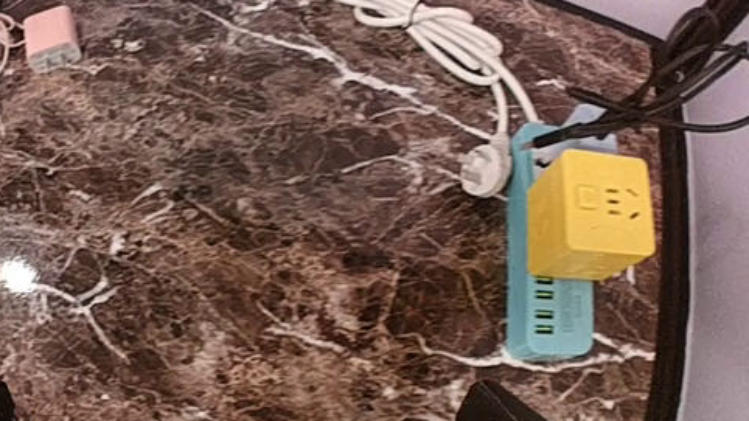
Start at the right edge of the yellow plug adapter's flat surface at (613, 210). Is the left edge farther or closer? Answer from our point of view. Closer.
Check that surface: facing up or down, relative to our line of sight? Up.
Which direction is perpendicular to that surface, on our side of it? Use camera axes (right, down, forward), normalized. [0.12, -0.30, -0.95]
